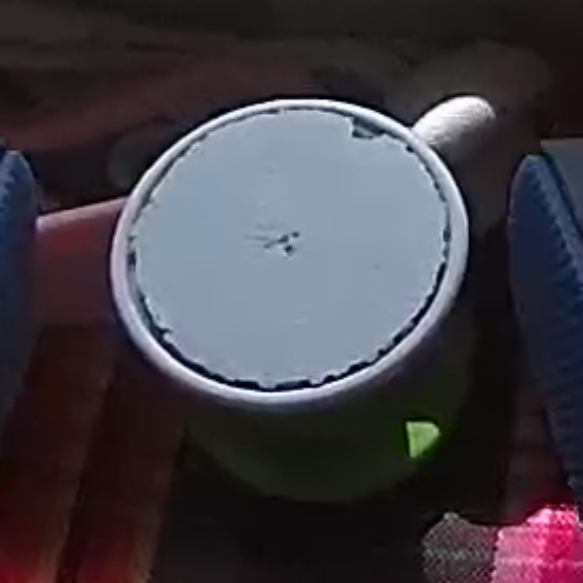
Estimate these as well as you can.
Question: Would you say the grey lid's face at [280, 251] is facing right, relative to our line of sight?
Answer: no

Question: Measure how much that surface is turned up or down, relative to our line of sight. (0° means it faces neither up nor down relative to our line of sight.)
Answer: up by 28 deg

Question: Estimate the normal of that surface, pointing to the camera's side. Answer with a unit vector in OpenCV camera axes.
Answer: x=-0.16, y=-0.43, z=-0.89

